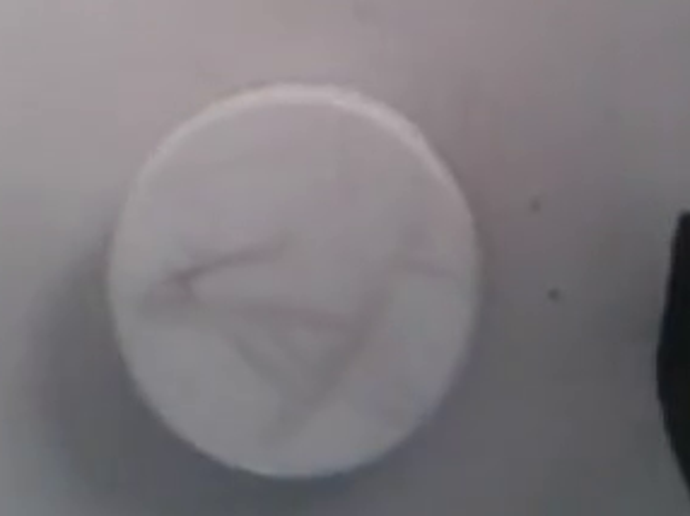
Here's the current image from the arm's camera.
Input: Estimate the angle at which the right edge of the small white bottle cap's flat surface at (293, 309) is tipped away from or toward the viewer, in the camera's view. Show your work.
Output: Normal (right, down, forward): x=-0.02, y=0.09, z=-1.00
Result: toward by 4°
